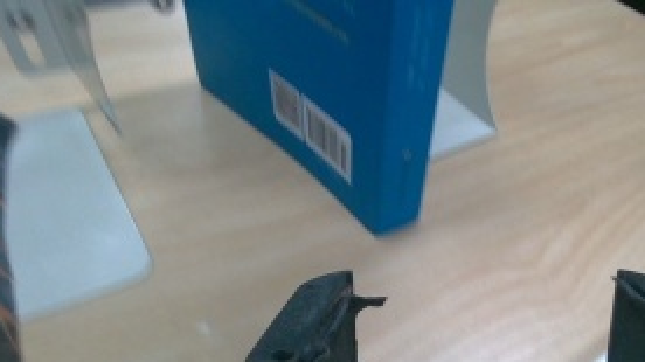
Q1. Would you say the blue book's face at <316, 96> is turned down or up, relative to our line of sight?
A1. Down.

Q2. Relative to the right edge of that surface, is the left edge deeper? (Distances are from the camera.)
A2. Yes.

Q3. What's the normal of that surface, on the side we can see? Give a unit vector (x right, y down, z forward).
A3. (-0.81, 0.39, -0.44)

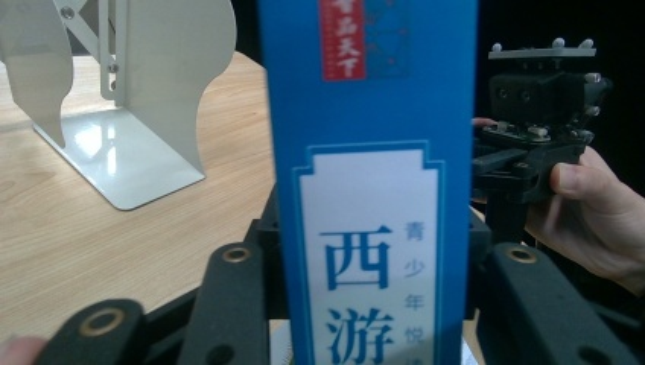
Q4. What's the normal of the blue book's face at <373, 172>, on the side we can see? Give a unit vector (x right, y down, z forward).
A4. (-0.04, 0.28, -0.96)

